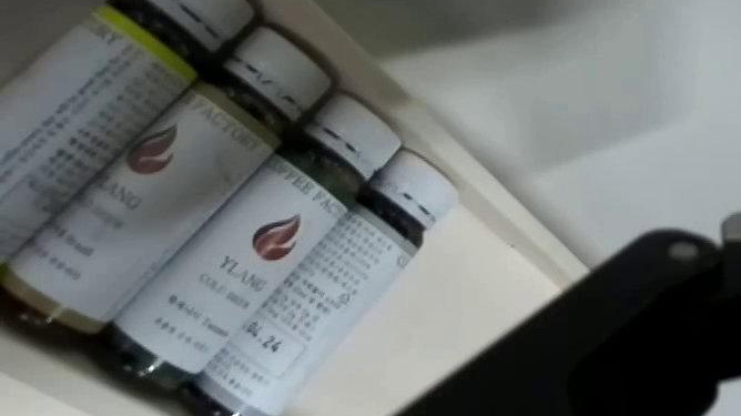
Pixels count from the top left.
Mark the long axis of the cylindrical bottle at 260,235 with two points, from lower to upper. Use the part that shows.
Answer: 129,381 and 371,111
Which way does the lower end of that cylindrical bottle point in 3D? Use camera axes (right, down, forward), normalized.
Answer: [-0.60, 0.79, -0.12]
